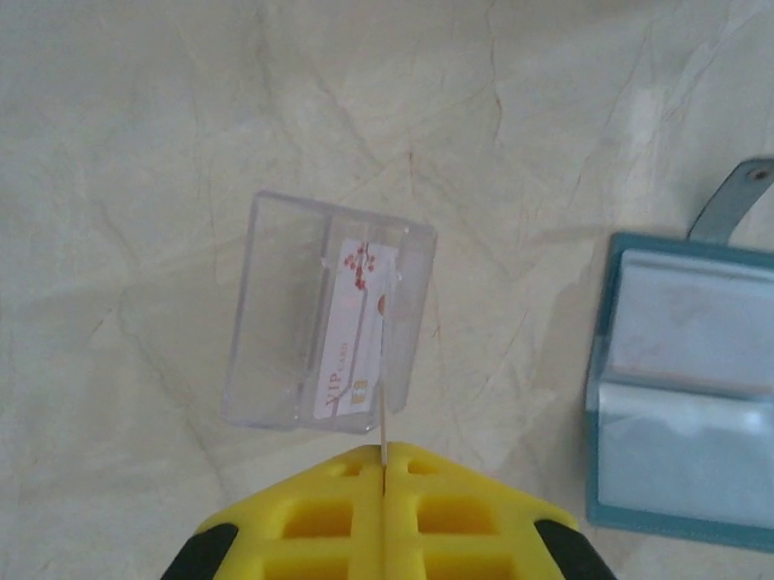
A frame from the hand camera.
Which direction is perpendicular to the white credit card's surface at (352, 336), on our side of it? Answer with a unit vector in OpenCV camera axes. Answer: x=0.72, y=0.20, z=-0.67
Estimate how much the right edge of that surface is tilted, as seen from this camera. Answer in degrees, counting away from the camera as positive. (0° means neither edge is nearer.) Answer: 44
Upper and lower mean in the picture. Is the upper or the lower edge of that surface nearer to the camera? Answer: Upper
